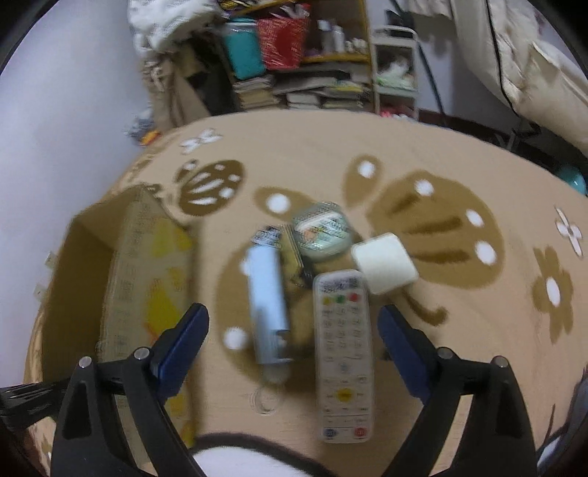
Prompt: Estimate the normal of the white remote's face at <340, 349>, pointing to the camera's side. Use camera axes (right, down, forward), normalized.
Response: x=-0.35, y=-0.48, z=-0.80

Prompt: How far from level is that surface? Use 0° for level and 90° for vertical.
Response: 8°

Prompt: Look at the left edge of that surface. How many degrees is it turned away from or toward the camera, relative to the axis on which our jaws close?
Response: 21° away from the camera

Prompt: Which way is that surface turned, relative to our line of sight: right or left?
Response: Left

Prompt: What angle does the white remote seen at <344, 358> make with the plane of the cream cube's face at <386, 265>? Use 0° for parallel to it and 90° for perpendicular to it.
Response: 2°

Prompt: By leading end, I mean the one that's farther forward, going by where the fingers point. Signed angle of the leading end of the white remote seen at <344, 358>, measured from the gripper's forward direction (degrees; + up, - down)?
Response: 45

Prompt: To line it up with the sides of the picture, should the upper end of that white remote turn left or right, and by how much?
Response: Turn it 2° right

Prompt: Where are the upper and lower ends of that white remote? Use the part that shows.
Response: <337, 271> and <345, 444>

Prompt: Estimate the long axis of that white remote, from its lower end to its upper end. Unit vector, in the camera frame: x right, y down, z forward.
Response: x=-0.01, y=-0.85, z=0.52

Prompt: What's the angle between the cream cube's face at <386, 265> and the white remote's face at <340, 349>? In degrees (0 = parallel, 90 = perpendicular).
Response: 9°

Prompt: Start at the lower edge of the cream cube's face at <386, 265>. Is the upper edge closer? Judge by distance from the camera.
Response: No

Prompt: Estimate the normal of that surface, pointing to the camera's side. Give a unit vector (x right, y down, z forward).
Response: x=-0.21, y=-0.54, z=-0.81

